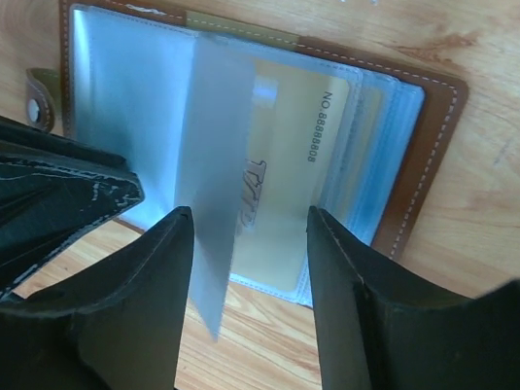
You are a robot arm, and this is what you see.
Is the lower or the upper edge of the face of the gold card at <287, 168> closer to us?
upper
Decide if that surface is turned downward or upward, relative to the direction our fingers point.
up
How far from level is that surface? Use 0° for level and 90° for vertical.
5°
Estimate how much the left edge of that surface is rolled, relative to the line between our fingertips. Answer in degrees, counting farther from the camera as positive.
19
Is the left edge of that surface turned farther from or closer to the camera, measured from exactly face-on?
farther
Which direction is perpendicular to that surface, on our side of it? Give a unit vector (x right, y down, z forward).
[-0.32, 0.41, -0.85]
